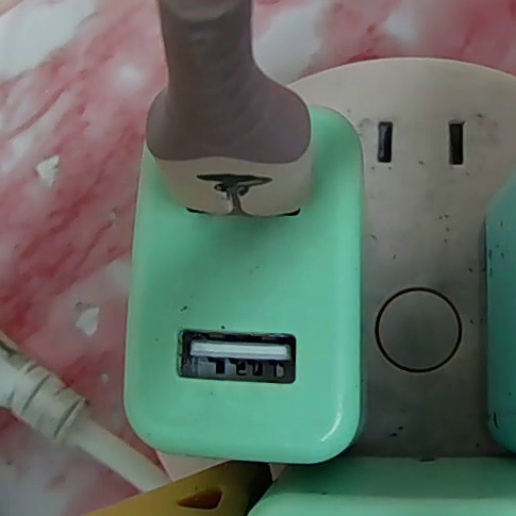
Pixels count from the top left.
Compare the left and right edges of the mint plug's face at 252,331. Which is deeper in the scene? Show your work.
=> Normal (right, down, forward): x=-0.15, y=-0.20, z=-0.97
Result: left
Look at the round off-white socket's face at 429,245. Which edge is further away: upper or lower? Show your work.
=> Normal (right, down, forward): x=-0.21, y=-0.21, z=-0.95
Result: upper
